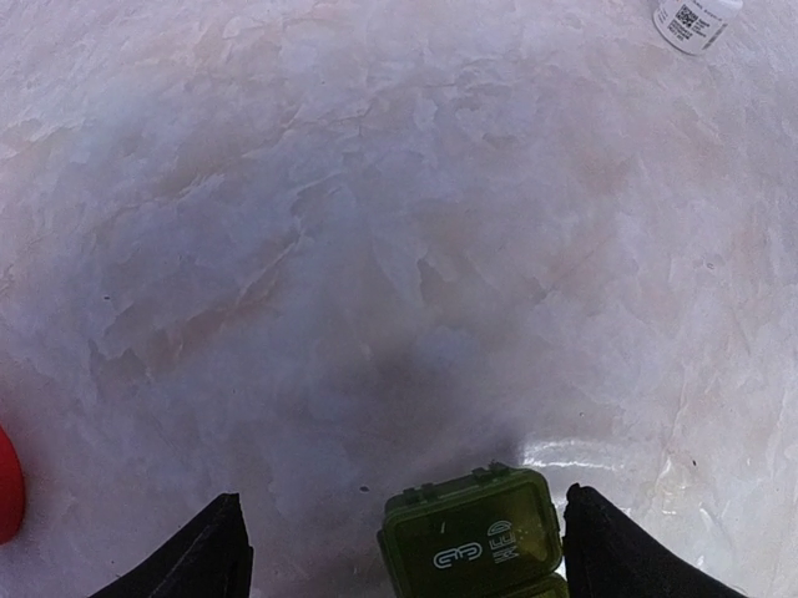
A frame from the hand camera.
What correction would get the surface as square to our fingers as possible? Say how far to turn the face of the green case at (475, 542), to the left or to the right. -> Turn it to the left by 1°.
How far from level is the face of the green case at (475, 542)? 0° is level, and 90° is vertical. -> 3°.
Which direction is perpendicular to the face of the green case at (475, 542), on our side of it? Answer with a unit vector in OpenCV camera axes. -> x=0.00, y=-0.21, z=-0.98
